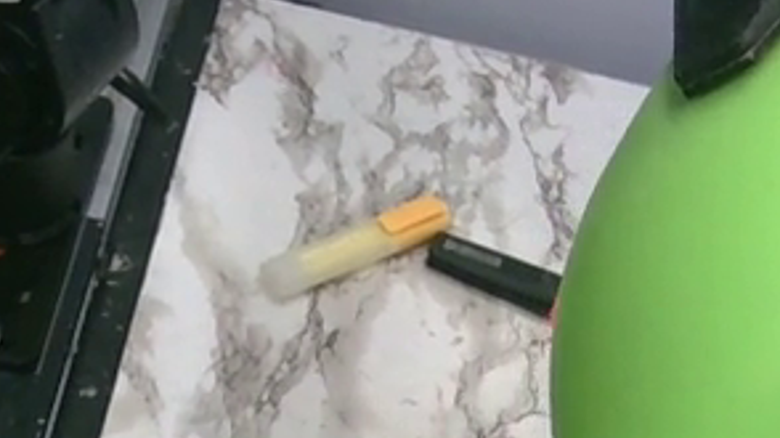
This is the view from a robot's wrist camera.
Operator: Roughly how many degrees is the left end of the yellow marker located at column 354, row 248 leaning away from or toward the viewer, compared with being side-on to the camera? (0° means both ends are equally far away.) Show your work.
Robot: Ends: left column 262, row 286; right column 449, row 209
Axis, right to left (right, down, forward): (-0.80, 0.30, -0.52)
Result: 29 degrees toward
